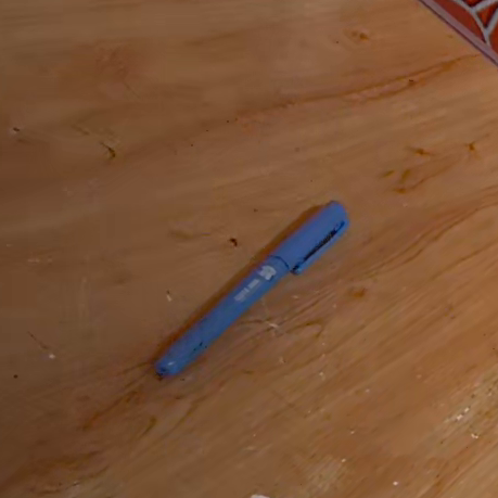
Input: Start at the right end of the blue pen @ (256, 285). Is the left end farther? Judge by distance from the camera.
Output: no
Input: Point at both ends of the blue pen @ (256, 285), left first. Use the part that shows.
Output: (156, 373) and (344, 207)
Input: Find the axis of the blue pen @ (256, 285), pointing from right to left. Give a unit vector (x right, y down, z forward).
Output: (-0.55, 0.56, -0.62)
